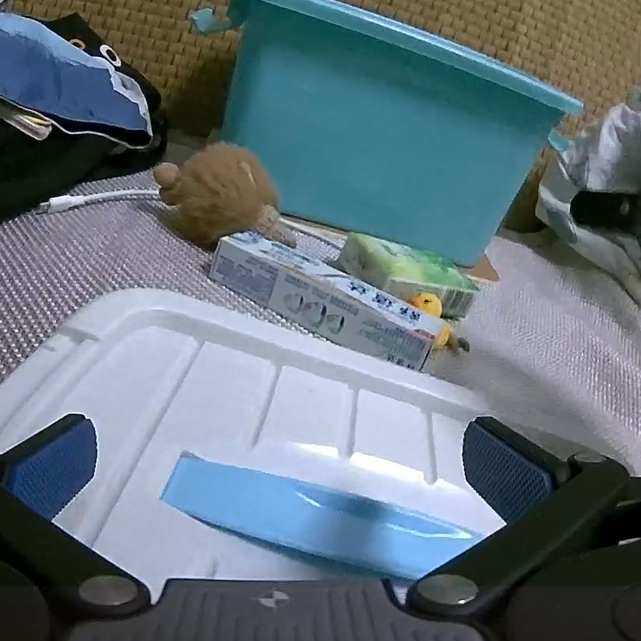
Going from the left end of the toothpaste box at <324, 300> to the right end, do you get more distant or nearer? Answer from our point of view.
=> nearer
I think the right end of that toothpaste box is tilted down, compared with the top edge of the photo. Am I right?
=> yes
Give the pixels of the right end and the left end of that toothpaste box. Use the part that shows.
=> <432, 352> and <216, 248>
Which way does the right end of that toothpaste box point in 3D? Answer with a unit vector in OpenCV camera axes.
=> [0.87, 0.43, -0.24]
